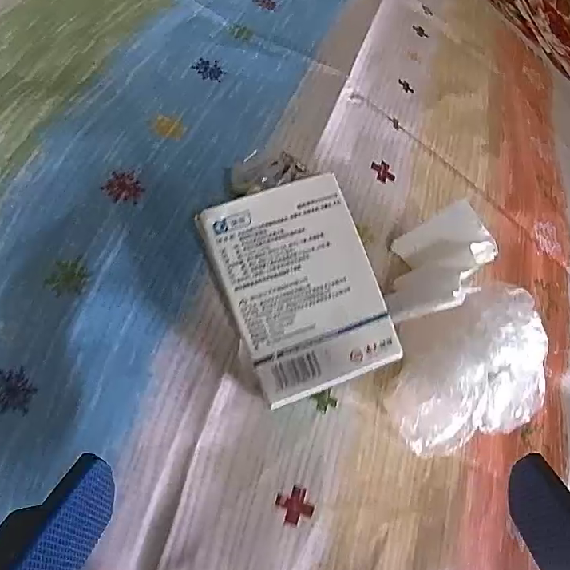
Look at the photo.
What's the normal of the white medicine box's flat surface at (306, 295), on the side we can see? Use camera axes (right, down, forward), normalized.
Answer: x=0.12, y=-0.16, z=-0.98
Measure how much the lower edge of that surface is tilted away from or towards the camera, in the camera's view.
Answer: towards the camera by 8 degrees
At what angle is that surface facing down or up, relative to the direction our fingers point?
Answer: up by 20 degrees
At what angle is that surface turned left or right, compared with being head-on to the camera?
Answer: right by 9 degrees
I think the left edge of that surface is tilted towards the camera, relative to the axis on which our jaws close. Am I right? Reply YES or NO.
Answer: YES
